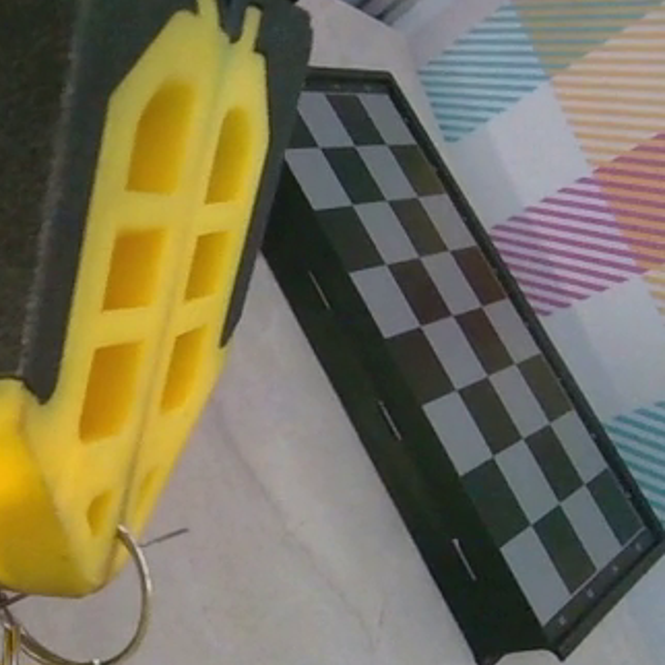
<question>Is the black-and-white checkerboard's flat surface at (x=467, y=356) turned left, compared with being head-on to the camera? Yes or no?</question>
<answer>No.</answer>
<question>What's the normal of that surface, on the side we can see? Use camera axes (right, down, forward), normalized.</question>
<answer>[0.74, -0.44, -0.51]</answer>
